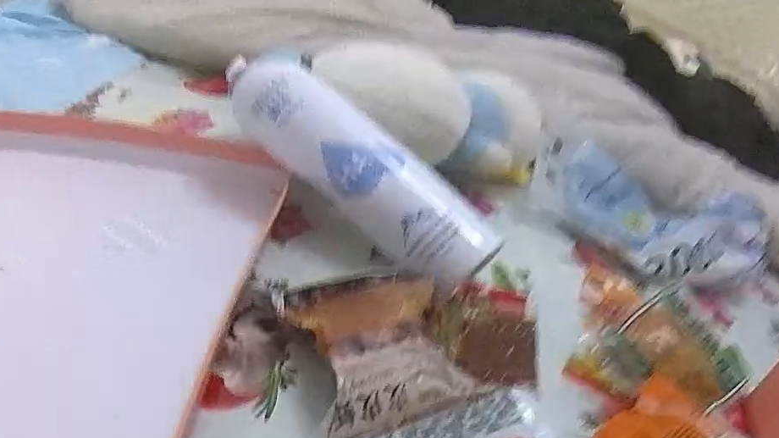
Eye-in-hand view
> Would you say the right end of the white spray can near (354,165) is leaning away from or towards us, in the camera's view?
Towards
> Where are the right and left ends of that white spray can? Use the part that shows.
(473,275) and (232,64)
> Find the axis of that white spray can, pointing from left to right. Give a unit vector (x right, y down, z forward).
x=0.70, y=0.68, z=-0.24
